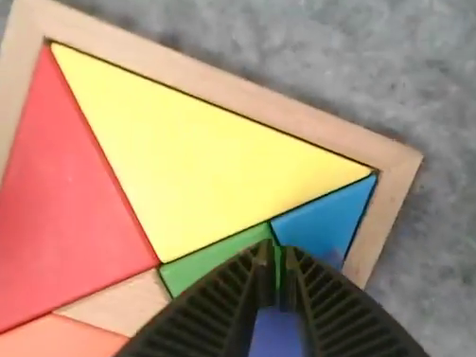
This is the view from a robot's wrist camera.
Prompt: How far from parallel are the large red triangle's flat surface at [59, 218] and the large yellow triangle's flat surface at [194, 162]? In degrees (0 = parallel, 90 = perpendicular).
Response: 1 degree.

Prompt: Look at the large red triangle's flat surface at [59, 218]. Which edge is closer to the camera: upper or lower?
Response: Upper.

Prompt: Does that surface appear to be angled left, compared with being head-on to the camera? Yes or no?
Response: Yes.

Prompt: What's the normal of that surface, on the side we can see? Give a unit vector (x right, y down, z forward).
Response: x=-0.13, y=0.16, z=-0.98

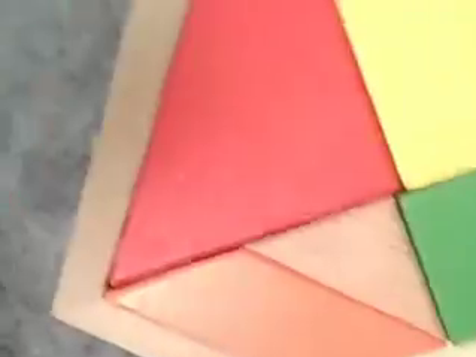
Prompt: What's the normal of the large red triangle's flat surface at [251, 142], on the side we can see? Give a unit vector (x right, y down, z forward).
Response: x=-0.37, y=0.14, z=-0.92

